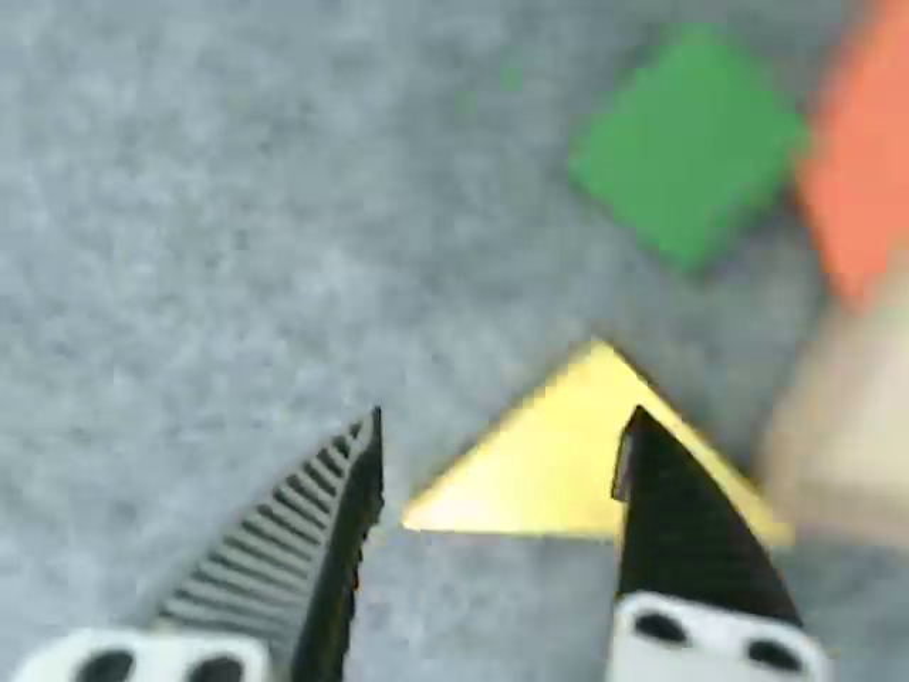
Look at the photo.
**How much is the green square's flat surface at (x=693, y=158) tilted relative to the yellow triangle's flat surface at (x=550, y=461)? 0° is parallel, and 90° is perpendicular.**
5°

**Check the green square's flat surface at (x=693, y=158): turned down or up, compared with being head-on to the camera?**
down

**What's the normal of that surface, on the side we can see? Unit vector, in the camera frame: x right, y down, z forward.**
[0.07, 0.46, -0.89]

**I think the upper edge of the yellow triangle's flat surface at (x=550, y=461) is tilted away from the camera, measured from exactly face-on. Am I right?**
no

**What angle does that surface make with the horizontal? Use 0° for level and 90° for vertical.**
3°

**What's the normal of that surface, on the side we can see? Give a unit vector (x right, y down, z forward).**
[0.02, 0.38, -0.92]

